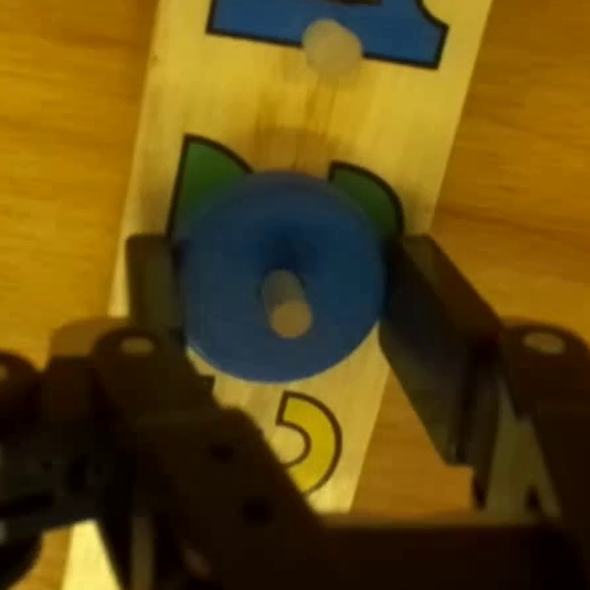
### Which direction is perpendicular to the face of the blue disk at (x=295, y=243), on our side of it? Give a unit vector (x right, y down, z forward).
x=0.19, y=0.30, z=-0.94

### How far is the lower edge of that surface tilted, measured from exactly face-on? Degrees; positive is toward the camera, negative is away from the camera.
-15

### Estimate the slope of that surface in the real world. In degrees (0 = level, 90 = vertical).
8°

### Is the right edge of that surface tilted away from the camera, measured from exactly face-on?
yes

